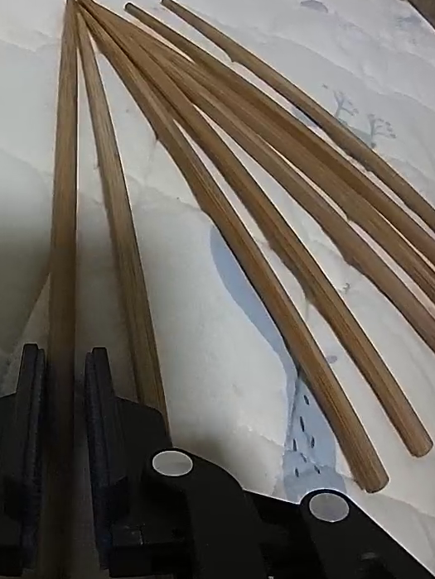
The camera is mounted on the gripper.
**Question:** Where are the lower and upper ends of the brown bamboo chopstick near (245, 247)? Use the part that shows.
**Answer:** (376, 491) and (85, 18)

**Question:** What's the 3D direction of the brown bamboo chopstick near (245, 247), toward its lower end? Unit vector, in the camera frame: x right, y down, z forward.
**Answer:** x=0.47, y=0.82, z=-0.33

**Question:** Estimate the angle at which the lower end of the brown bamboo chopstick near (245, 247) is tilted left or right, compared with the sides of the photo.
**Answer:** 32 degrees right

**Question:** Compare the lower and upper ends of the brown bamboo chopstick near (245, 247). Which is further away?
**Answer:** upper

